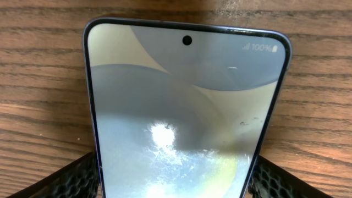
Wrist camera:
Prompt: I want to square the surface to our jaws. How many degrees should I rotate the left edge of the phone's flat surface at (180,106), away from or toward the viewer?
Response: Turn it toward the viewer by 1 deg.

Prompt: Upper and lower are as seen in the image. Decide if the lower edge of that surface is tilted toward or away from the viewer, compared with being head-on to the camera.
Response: Away from the viewer.

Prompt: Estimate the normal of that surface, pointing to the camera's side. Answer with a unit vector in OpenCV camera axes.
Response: x=-0.02, y=0.37, z=-0.93

